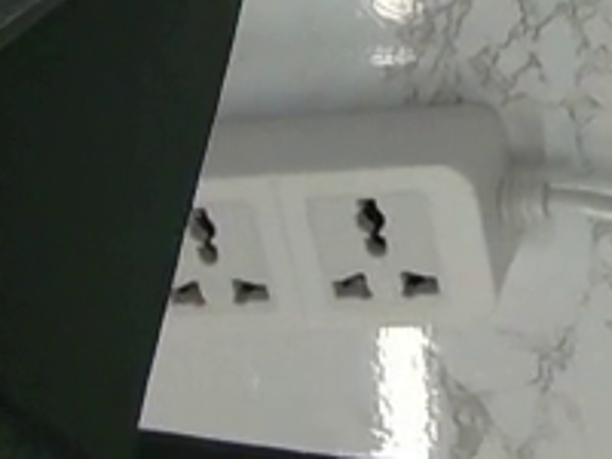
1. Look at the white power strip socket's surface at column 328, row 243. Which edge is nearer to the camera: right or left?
Right
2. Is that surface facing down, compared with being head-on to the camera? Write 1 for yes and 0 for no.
1
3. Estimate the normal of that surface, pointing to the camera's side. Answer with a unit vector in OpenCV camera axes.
[-0.35, 0.53, -0.77]
